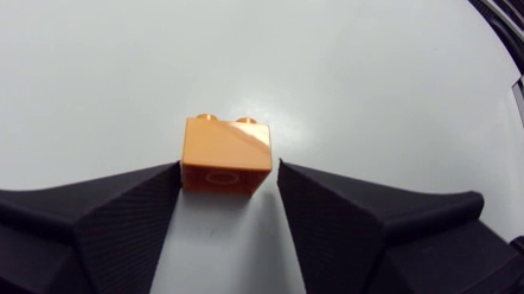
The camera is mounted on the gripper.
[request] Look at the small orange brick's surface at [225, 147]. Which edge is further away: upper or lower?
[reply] The upper edge
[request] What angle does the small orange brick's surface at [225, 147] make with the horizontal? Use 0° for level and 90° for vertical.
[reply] 5 degrees
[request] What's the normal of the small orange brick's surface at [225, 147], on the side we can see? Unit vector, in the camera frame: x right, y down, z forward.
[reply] (0.23, -0.38, -0.89)
